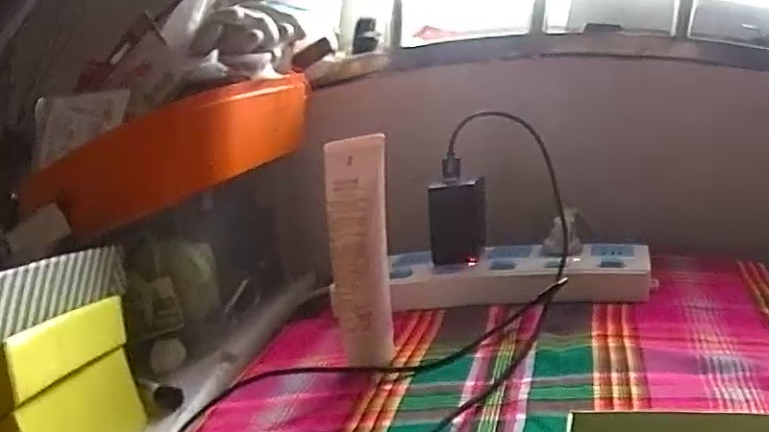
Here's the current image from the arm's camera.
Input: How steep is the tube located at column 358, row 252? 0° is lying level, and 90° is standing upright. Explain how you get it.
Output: Ends: lower column 370, row 368; upper column 357, row 136
Axis, upper to lower (right, down, forward): [0.09, 0.99, 0.11]
Up: [-0.14, -0.97, -0.20]
Result: 84°
